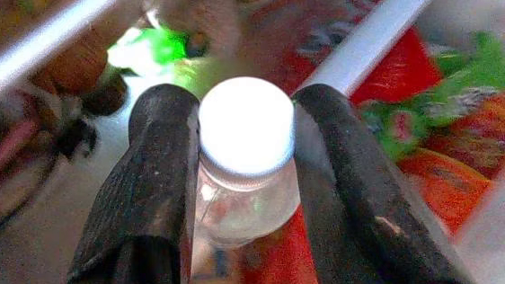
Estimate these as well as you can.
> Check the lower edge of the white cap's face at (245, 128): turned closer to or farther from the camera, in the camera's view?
Closer.
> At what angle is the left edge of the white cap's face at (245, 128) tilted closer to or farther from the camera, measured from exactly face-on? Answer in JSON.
{"direction": "closer", "degrees": 4}
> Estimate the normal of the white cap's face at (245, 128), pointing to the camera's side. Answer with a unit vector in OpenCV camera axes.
(0.08, -0.40, -0.91)
